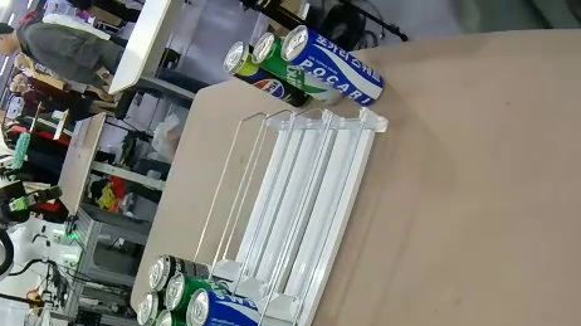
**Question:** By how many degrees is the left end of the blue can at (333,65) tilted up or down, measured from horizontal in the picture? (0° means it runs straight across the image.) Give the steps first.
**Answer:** Ends: left (286,36); right (379,96)
Result: 32 degrees up

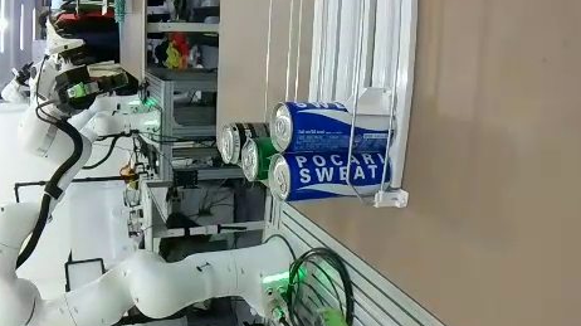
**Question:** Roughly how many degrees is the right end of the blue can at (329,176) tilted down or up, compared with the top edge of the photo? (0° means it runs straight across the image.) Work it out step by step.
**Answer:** Ends: right (390,175); left (269,177)
Result: 1 degree up

